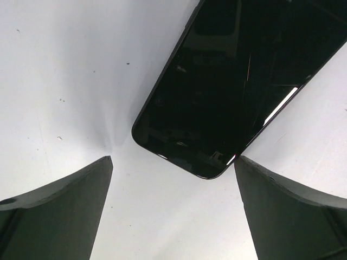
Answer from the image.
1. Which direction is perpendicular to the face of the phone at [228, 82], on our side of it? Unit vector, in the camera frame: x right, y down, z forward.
(-0.11, 0.46, -0.88)
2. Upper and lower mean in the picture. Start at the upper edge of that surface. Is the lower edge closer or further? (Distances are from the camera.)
Further.
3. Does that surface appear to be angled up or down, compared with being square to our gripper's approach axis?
Up.
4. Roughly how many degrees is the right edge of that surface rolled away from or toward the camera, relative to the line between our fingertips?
6° toward the camera.
